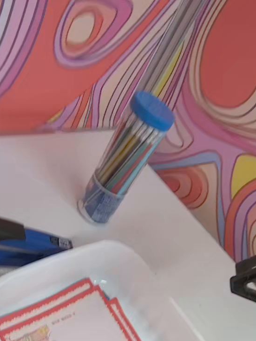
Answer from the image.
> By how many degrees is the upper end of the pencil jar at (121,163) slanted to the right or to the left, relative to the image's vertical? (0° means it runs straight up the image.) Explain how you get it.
Ends: upper (160,100); lower (87,219)
Result: right by 31°
